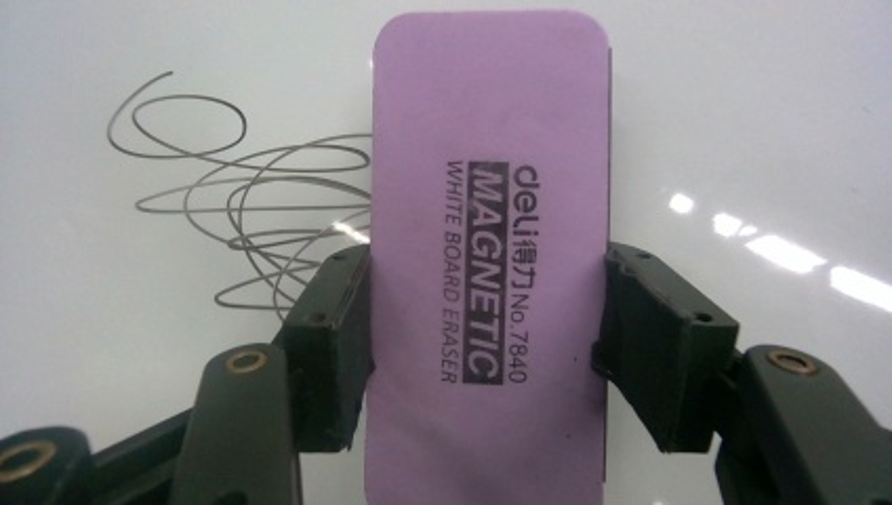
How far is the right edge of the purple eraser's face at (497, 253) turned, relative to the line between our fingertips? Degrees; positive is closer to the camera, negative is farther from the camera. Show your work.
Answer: Normal (right, down, forward): (-0.01, 0.06, -1.00)
Line between the fingertips: (1.00, 0.01, 0.01)
Result: 1
